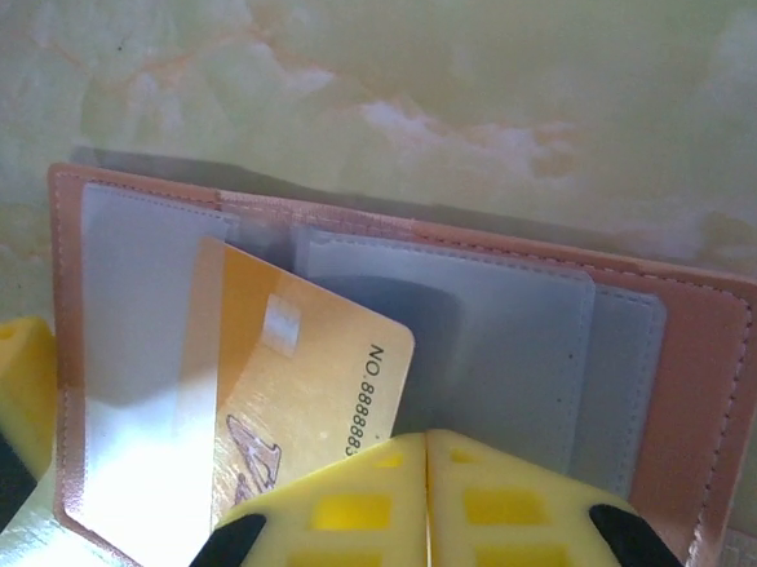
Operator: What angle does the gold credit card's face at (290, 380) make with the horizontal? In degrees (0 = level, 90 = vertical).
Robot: 3 degrees
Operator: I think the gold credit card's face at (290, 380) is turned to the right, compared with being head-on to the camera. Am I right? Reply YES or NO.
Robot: NO
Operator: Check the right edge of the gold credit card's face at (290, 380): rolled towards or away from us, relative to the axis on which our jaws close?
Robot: Towards
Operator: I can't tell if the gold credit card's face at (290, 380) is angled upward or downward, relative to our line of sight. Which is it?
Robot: Down
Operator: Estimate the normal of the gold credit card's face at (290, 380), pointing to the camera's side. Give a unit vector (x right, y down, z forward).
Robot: [-0.50, 0.17, -0.85]
